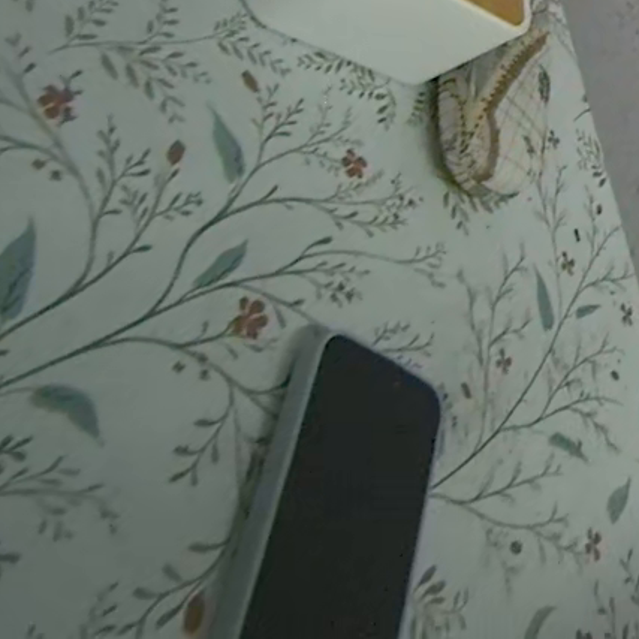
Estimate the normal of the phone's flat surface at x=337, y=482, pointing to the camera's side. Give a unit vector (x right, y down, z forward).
[0.73, -0.33, -0.60]
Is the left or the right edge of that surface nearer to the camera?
left
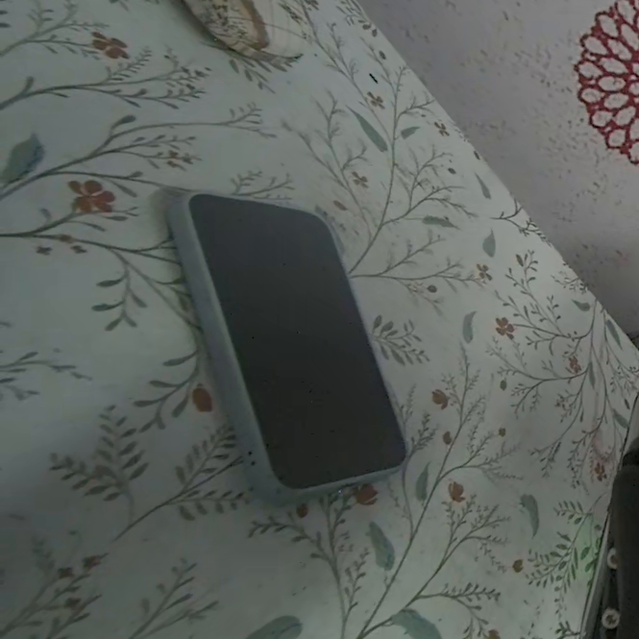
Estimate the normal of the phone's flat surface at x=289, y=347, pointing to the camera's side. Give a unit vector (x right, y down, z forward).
[0.61, -0.46, -0.65]
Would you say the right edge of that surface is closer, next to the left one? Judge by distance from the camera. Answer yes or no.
no
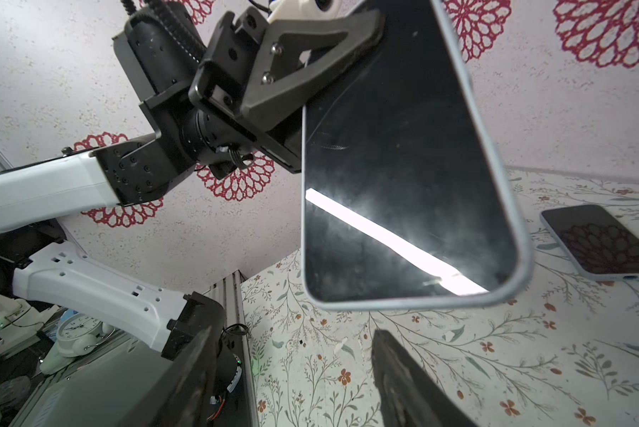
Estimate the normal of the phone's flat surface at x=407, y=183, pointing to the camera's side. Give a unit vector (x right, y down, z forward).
[-0.62, -0.33, -0.72]
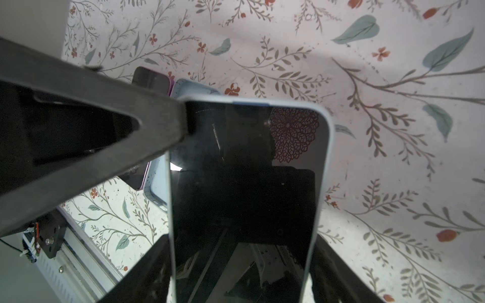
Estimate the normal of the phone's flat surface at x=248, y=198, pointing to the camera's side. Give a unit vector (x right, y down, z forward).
[-0.03, 0.21, -0.98]
